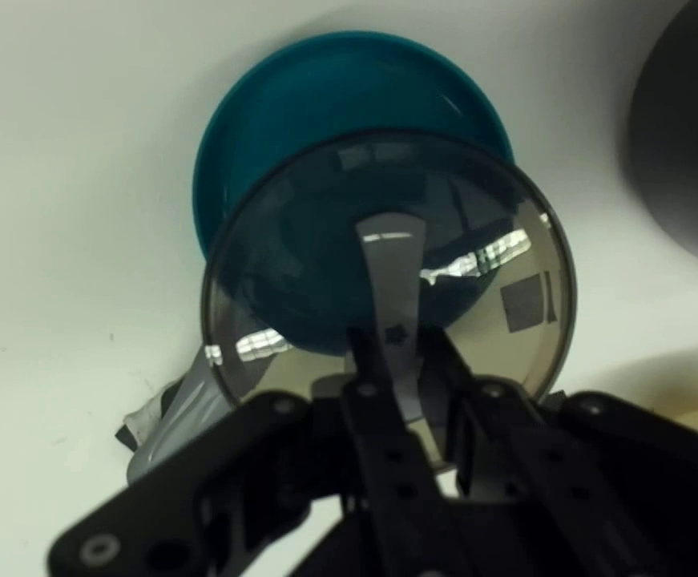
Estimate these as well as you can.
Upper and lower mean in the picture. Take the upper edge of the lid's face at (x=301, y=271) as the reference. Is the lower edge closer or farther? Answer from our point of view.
Farther

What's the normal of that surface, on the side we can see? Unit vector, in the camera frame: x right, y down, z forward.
(0.05, 0.25, -0.97)

